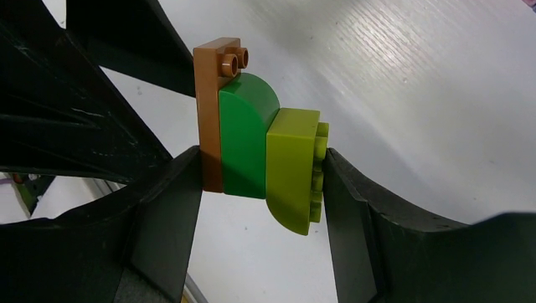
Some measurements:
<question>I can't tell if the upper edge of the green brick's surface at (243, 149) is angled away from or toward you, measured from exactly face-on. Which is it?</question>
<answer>Toward me</answer>
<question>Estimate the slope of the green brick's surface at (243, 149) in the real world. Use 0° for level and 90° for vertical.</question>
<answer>18°</answer>
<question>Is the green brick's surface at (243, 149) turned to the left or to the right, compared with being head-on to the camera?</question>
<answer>To the left</answer>
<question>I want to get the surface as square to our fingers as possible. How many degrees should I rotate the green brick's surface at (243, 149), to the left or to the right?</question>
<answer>Turn it to the right by 13°</answer>
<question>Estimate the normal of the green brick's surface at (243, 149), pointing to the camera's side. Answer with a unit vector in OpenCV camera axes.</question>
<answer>(-0.23, 0.44, -0.87)</answer>
